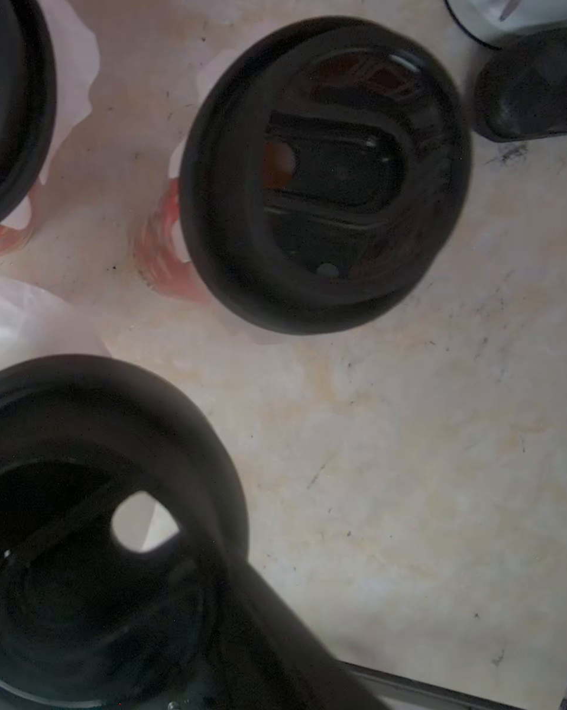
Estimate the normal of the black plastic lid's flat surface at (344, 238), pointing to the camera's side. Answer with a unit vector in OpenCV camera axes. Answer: (0.51, 0.10, -0.85)
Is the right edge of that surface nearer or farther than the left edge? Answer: farther
